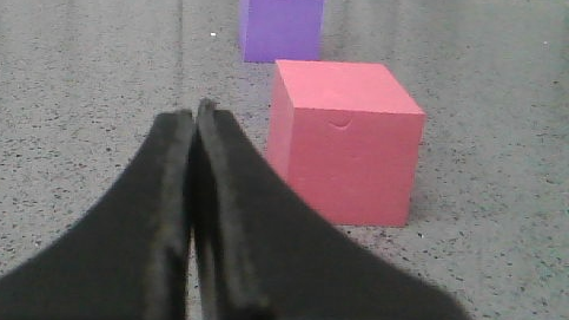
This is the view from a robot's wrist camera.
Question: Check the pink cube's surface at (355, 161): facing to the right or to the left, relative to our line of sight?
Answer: Right.

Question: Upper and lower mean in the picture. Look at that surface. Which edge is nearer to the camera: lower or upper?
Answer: Upper.

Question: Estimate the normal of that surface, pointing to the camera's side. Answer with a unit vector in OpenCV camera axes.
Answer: x=0.13, y=0.52, z=-0.84

